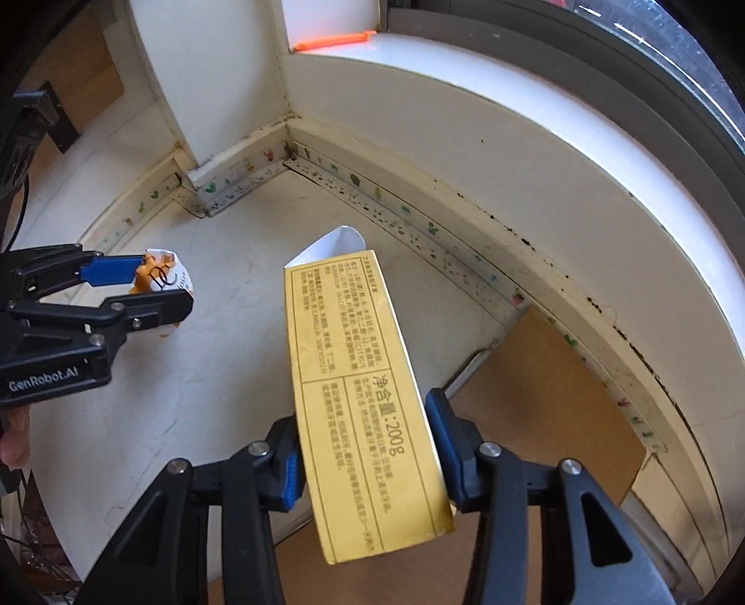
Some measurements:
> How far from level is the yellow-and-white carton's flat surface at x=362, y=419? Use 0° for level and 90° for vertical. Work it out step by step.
Normal (right, down, forward): x=0.01, y=-0.58, z=-0.81
Up: x=-0.03, y=-0.44, z=-0.90
Result: 10°.
